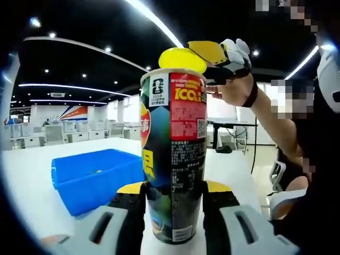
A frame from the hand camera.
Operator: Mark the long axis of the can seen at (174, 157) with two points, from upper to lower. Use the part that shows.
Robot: (174, 68) and (173, 243)
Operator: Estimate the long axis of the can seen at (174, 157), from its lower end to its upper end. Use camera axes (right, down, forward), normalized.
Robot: x=0.01, y=-1.00, z=0.01
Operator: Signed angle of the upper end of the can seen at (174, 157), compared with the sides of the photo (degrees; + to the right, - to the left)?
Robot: 0
